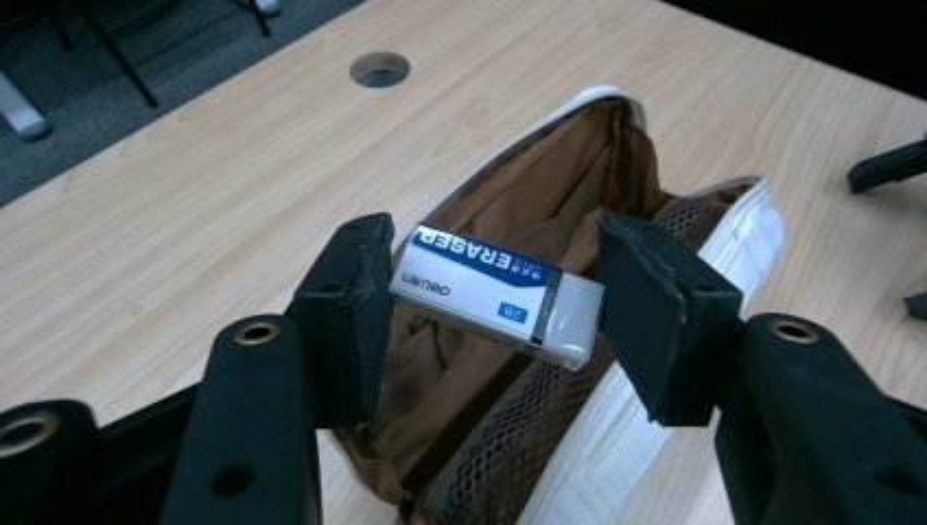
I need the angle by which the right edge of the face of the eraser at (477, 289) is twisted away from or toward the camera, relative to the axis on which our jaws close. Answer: 0 deg.
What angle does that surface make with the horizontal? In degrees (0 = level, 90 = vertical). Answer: 13 deg.
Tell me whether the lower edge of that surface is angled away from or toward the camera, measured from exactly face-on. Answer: Toward.
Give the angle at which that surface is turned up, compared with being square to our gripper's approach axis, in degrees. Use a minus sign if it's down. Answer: 38
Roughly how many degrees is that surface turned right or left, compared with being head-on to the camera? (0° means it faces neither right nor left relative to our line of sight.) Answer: 2 deg right.
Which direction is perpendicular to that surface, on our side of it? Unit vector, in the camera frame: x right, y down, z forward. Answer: x=0.00, y=-0.34, z=-0.94
